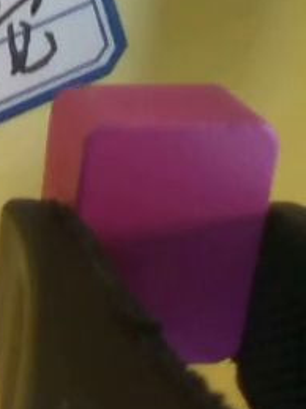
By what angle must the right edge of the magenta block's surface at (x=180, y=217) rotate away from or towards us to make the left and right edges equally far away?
turn it 20 degrees towards us

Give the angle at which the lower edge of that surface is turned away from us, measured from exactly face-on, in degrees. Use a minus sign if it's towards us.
29

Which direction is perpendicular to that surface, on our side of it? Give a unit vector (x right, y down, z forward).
(0.29, 0.45, -0.84)

